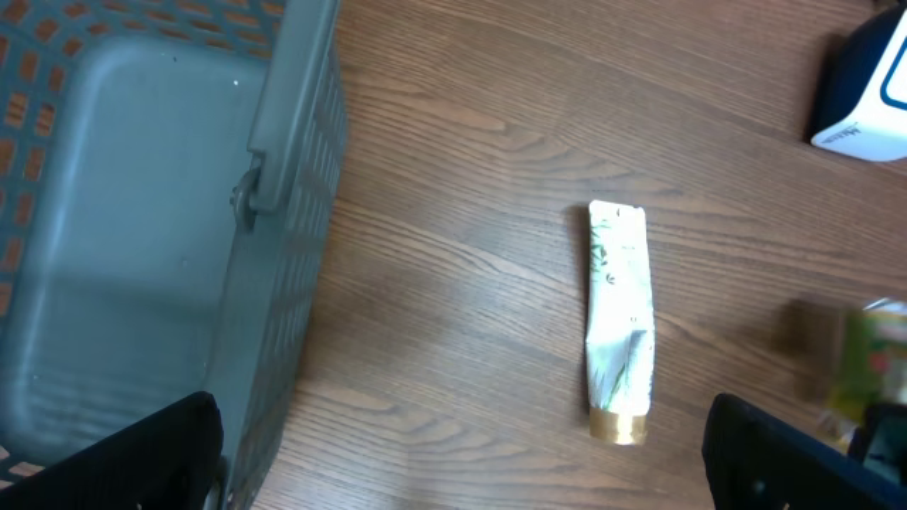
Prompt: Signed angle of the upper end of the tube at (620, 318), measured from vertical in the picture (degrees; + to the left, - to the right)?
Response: 0

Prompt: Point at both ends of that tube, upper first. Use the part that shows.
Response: (620, 200) and (619, 443)

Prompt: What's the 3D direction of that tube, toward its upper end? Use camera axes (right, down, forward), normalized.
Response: [0.03, -1.00, 0.09]

